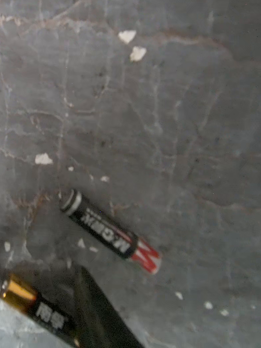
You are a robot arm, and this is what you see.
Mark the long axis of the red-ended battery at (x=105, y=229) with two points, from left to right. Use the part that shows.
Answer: (x=62, y=196) and (x=158, y=269)
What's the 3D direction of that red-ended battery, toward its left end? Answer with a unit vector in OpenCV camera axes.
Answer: x=-0.70, y=-0.56, z=-0.44
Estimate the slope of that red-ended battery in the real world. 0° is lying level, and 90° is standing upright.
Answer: 1 deg
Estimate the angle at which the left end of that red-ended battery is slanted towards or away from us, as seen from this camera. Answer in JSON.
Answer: {"direction": "towards", "degrees": 30}
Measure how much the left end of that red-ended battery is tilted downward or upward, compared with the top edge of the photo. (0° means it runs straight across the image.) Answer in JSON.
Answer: {"direction": "up", "degrees": 38}
